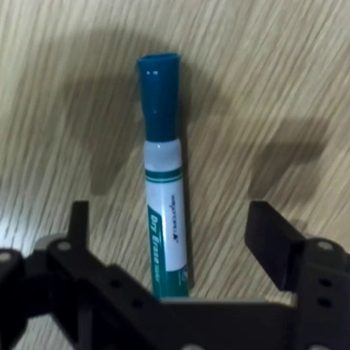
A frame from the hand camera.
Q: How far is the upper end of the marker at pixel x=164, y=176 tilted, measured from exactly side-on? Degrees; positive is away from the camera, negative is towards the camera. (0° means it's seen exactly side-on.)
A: -19
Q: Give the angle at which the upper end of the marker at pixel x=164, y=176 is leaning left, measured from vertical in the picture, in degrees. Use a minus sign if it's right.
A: 4
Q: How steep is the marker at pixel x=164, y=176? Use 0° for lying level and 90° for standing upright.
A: 5 degrees.
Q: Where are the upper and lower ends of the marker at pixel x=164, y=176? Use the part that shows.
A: x=156, y=54 and x=171, y=298
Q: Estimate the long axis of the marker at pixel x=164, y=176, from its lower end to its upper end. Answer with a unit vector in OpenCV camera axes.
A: (-0.05, -0.95, -0.30)
